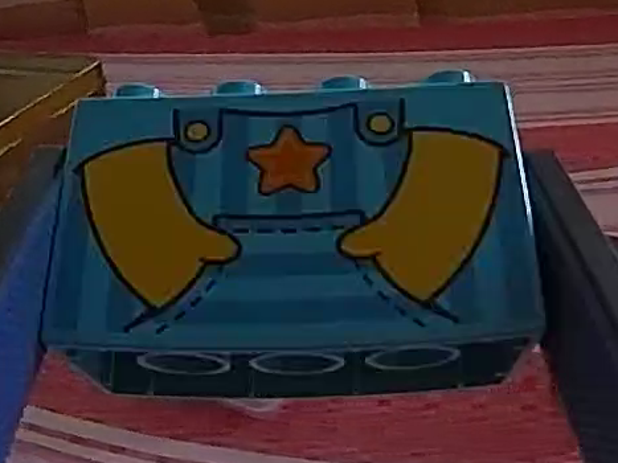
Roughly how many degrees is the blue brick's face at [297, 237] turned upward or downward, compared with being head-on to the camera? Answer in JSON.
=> {"direction": "up", "degrees": 19}
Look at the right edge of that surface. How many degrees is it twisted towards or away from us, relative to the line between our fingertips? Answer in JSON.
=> {"direction": "towards", "degrees": 5}
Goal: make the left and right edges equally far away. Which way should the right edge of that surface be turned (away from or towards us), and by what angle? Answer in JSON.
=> {"turn": "away", "degrees": 5}
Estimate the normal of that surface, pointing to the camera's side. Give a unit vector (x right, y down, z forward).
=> [-0.06, -0.33, -0.94]
